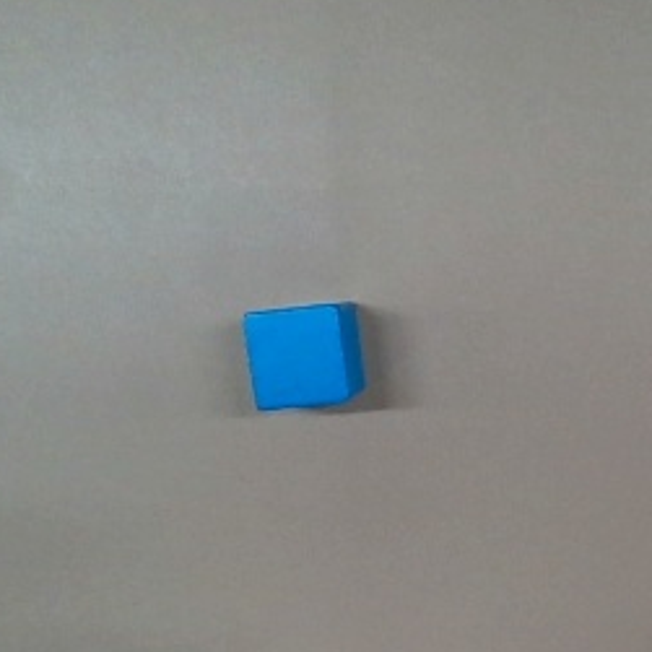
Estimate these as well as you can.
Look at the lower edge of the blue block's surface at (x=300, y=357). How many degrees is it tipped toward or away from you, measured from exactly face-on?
4° away.
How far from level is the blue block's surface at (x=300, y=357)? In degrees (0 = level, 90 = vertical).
2°.
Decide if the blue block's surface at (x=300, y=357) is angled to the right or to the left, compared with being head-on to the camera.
Left.
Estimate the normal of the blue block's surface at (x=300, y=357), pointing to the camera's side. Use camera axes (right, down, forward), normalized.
[-0.18, 0.03, -0.98]
